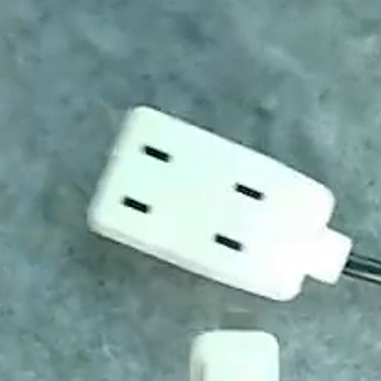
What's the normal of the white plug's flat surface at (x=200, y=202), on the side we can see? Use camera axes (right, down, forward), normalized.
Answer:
[-0.09, -0.12, -0.99]
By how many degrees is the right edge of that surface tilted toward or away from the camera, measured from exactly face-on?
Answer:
Toward the camera by 5°.
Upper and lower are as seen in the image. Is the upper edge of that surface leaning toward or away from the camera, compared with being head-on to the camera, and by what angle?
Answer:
Away from the camera by 6°.
